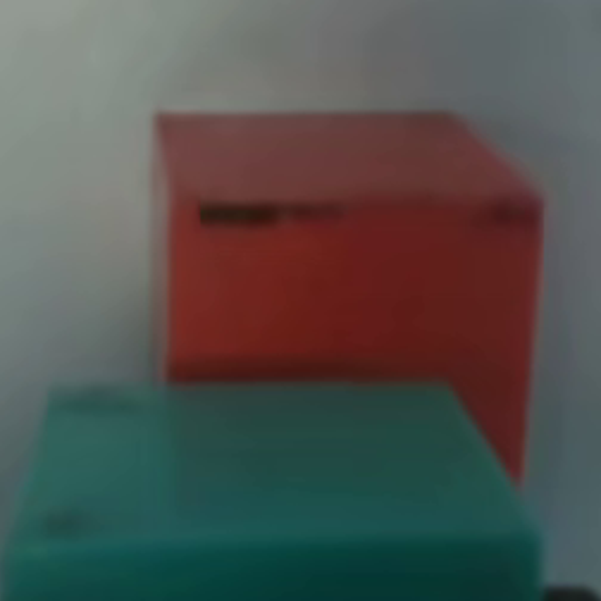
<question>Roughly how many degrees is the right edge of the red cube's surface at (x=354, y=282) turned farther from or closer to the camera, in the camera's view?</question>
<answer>Farther from the camera by 11°</answer>
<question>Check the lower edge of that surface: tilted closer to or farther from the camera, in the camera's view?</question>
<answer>Farther from the camera</answer>
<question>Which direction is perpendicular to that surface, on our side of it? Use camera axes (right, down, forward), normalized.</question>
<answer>(0.15, 0.27, -0.95)</answer>
